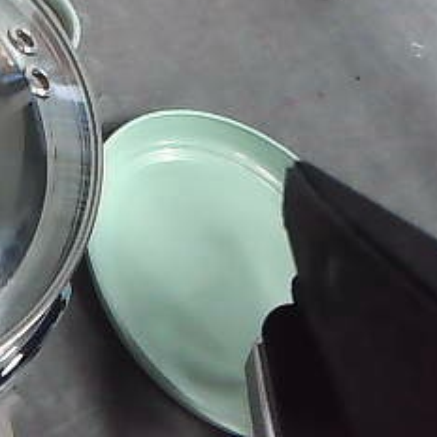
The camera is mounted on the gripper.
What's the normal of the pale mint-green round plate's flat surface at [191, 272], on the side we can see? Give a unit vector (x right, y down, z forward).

x=0.50, y=-0.49, z=-0.71

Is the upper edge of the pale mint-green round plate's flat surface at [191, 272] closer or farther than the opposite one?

farther

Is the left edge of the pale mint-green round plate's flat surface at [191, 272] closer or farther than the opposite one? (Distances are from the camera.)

closer

